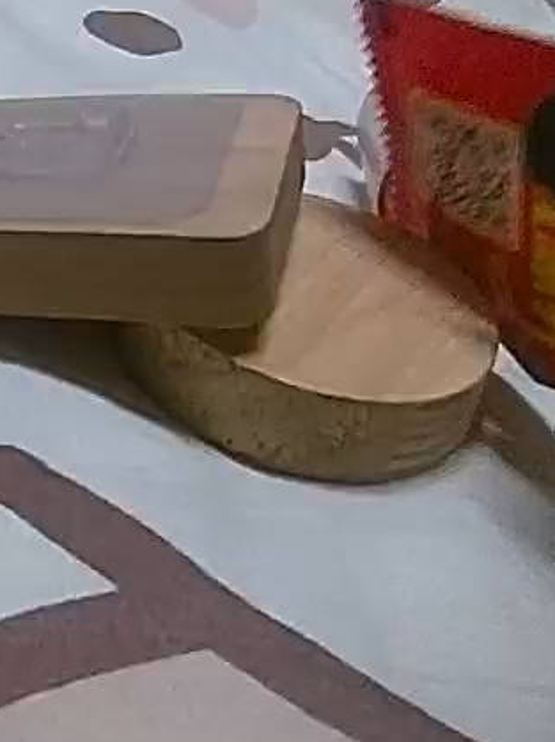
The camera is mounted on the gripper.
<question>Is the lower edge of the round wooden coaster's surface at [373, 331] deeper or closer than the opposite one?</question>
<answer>Closer.</answer>
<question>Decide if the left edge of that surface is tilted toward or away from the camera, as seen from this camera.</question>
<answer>Toward.</answer>
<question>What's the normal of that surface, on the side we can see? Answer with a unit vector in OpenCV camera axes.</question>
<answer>[0.28, -0.77, -0.57]</answer>
